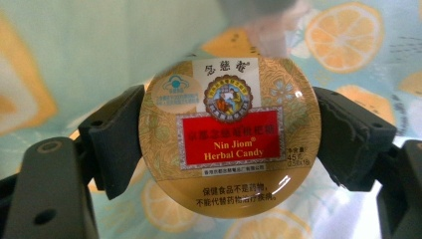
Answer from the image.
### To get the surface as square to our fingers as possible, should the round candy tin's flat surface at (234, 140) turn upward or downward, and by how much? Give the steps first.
Normal (right, down, forward): [0.02, 0.05, -1.00]
Fingers: [0.00, -0.30, 0.95]
Result: Turn it 14 degrees downward

